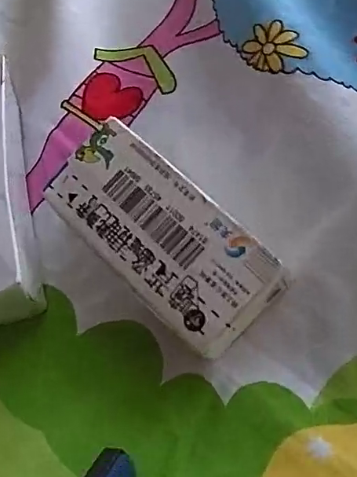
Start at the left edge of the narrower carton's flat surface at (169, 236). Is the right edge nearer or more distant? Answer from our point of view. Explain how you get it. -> Normal (right, down, forward): [-0.21, -0.32, -0.93]
Result: Nearer.
